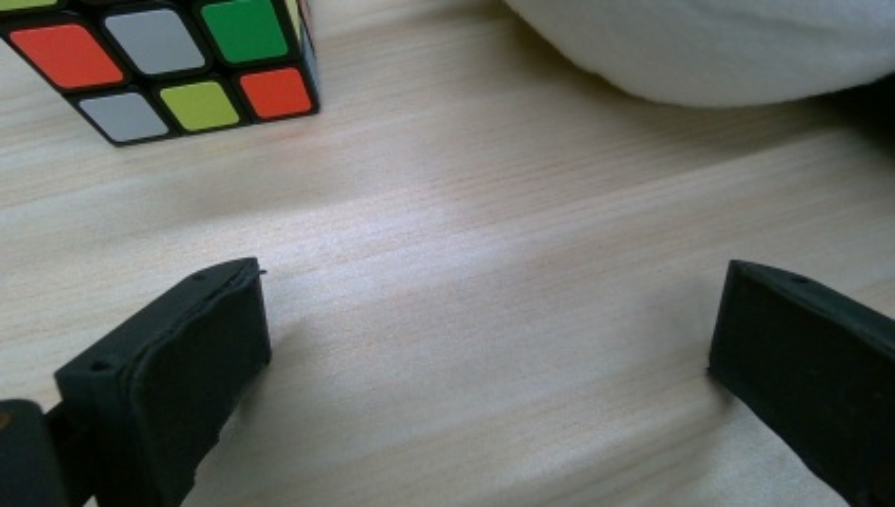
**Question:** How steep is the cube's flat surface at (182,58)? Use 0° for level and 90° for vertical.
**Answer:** 87°

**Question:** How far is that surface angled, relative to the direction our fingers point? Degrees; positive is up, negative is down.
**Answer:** -43

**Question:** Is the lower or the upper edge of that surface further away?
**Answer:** lower

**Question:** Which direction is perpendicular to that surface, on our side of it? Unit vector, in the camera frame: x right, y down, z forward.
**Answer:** x=0.17, y=0.86, z=-0.48

